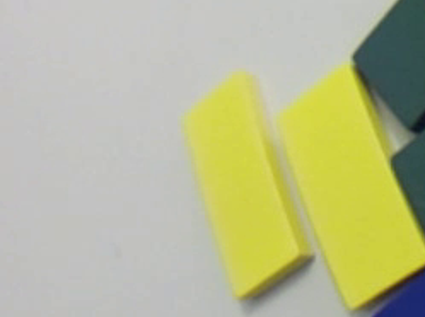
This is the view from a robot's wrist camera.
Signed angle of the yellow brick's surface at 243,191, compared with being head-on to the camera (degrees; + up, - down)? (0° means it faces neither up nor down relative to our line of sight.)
5
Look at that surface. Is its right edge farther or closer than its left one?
closer
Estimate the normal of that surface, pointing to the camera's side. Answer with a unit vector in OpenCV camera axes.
(-0.68, -0.11, -0.73)
